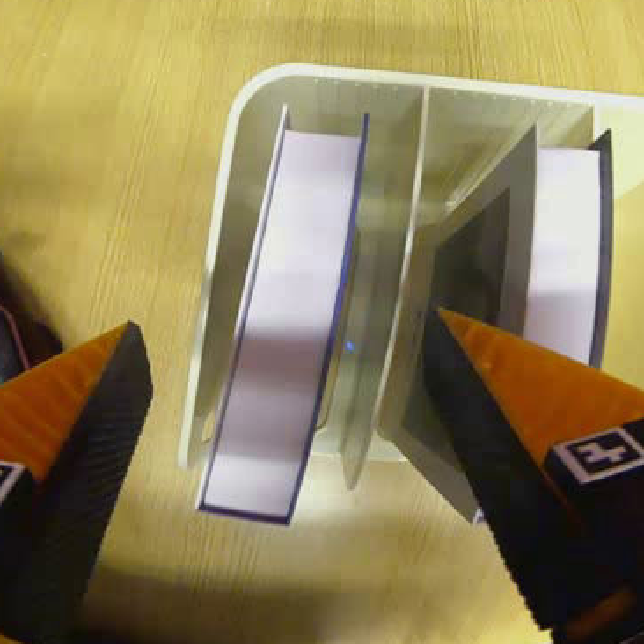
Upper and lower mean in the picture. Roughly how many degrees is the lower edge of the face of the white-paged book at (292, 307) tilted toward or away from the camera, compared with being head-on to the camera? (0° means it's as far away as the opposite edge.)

Toward the camera by 3°.

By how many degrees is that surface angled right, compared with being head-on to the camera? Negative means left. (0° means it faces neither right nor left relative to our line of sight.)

0

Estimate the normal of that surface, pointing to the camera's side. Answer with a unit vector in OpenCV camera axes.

[0.05, -0.02, -1.00]

